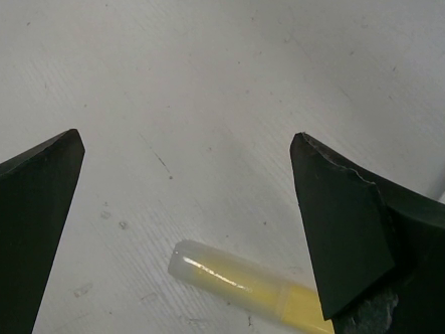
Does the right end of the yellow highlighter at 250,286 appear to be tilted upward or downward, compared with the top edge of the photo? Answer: downward
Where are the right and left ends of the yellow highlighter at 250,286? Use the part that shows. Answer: 335,323 and 173,252
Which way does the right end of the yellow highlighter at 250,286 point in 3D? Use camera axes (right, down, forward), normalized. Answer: (0.91, 0.30, -0.28)
